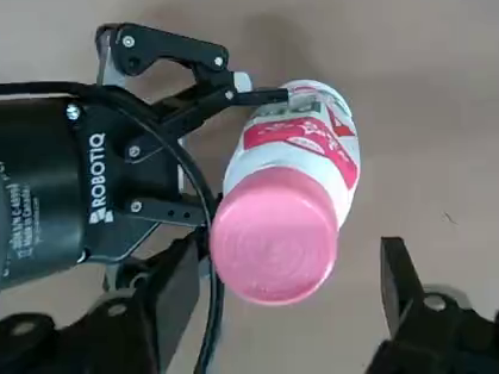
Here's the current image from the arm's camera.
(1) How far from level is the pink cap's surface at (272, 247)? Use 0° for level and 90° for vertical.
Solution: 7°
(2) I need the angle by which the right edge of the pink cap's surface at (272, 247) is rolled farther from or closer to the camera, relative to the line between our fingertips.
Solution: Closer to the camera by 2°
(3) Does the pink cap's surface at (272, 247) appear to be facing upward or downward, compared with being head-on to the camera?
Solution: Downward
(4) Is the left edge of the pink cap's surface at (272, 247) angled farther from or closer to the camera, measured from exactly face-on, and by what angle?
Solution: Farther from the camera by 8°
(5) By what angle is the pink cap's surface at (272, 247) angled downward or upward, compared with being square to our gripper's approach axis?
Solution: Upward by 4°
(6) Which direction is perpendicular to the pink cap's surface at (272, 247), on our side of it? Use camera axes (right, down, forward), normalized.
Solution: [-0.18, 0.25, -0.95]
